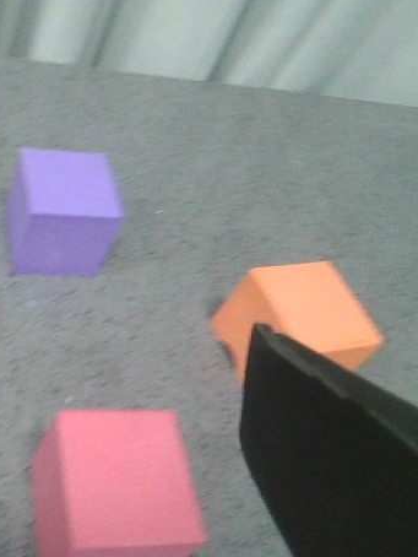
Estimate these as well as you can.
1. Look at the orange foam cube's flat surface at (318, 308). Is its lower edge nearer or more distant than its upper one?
Nearer.
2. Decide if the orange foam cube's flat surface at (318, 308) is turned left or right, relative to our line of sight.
Right.
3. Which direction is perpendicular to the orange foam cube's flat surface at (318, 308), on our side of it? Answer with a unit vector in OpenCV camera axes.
[0.41, -0.62, -0.67]
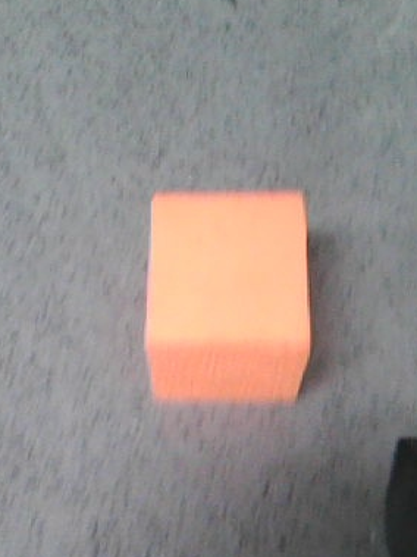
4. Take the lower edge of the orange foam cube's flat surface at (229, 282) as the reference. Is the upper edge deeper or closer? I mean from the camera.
Deeper.
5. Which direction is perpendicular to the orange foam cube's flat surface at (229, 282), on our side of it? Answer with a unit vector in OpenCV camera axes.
[0.02, -0.46, -0.89]
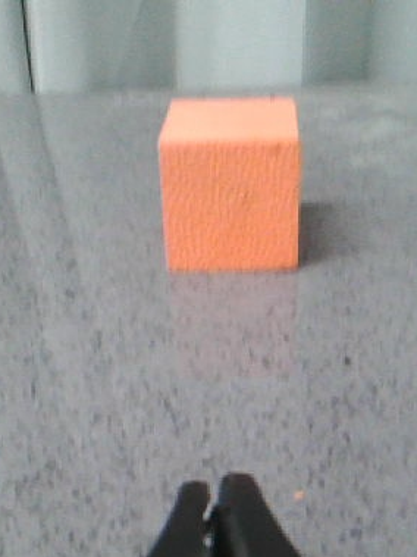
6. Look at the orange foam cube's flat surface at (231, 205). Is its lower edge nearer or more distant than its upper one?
More distant.
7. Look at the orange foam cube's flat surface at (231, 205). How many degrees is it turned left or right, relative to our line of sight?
1 degree left.
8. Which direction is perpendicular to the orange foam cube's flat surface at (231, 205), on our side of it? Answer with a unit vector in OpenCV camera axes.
[-0.05, 0.45, -0.89]
